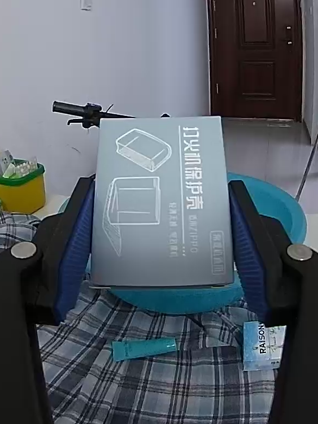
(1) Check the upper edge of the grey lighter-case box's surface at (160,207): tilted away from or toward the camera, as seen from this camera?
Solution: Away.
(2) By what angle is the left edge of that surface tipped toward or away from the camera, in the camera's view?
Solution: Away by 3°.
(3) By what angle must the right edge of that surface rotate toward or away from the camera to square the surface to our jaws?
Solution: Turn it away from the camera by 3°.
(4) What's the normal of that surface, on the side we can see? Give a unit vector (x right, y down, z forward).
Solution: [-0.05, -0.20, -0.98]
